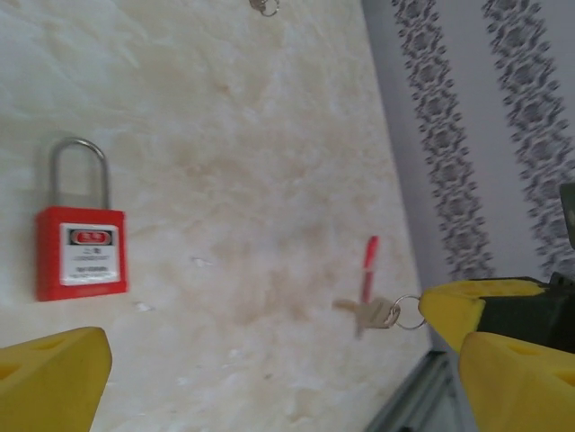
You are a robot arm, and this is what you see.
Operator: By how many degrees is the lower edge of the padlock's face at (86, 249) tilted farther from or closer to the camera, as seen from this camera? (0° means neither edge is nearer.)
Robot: 7° closer
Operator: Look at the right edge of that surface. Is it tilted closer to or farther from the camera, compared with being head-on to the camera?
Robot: farther
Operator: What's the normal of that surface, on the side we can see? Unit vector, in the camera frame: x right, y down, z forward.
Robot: x=0.78, y=-0.18, z=-0.60
